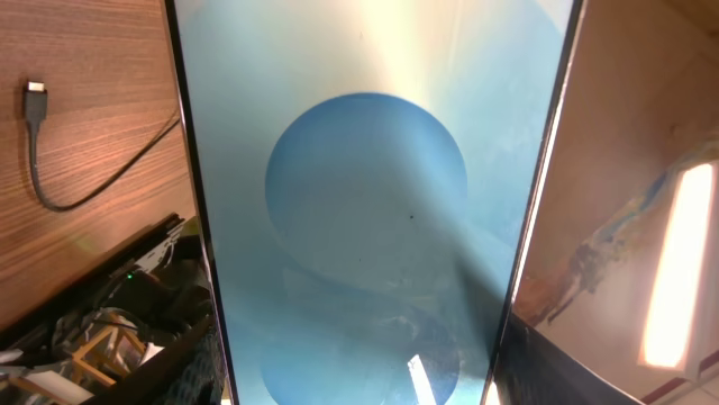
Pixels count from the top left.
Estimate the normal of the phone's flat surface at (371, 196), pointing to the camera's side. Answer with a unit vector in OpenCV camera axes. [-0.01, 0.36, -0.93]
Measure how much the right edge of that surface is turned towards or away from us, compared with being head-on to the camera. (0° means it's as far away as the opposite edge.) 1° away
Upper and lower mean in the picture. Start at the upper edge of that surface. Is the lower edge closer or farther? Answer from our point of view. farther
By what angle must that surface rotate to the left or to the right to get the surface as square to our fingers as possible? 0°
